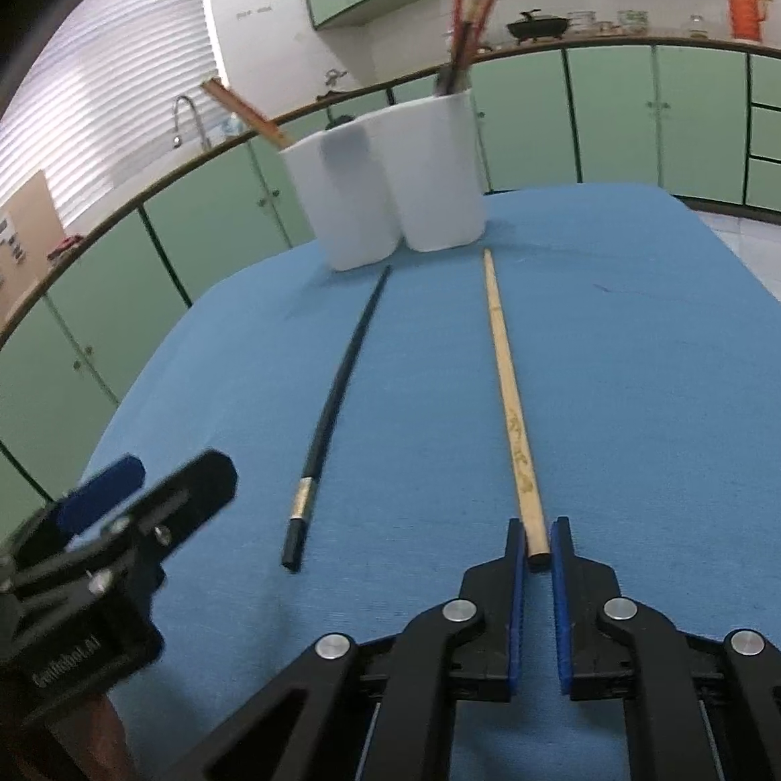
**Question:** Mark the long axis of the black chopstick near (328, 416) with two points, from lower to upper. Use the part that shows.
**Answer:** (288, 572) and (388, 267)

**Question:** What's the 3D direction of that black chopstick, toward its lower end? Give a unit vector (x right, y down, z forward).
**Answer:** x=-0.16, y=0.67, z=-0.72

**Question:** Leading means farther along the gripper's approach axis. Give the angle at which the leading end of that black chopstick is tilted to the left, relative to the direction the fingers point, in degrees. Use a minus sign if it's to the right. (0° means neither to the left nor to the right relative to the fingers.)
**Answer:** 7

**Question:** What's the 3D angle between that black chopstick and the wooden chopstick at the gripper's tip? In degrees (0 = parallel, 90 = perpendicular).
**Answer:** 4°

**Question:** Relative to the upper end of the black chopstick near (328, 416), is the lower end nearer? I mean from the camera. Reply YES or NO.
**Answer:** YES

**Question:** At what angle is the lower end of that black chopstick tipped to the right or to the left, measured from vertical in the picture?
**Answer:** 18° left

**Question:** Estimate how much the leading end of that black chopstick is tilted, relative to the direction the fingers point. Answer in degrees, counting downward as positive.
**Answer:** -32

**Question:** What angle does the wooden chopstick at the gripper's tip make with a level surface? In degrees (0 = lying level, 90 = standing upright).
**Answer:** 1°

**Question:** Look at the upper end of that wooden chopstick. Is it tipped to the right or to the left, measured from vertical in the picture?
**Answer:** Left

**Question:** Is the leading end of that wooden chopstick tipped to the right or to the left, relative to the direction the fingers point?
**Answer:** Left

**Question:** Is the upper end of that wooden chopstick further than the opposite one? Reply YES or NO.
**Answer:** YES

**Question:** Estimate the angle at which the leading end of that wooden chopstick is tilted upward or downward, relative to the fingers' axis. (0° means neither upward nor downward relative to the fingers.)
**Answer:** 31° up

